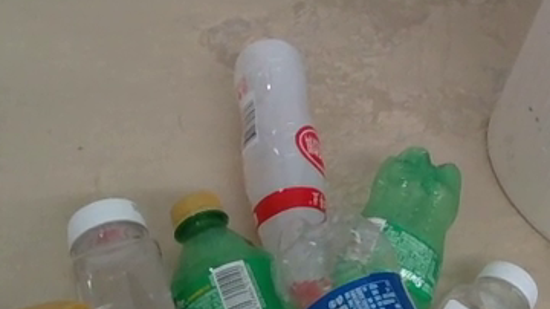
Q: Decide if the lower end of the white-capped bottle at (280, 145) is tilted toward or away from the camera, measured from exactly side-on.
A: Toward
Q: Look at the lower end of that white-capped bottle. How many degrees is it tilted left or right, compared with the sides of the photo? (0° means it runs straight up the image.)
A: Right by 7 deg
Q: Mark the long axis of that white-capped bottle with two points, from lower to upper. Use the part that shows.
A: (292, 252) and (267, 39)
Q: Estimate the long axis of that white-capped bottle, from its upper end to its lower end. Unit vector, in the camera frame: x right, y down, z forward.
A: (0.10, 0.86, -0.50)
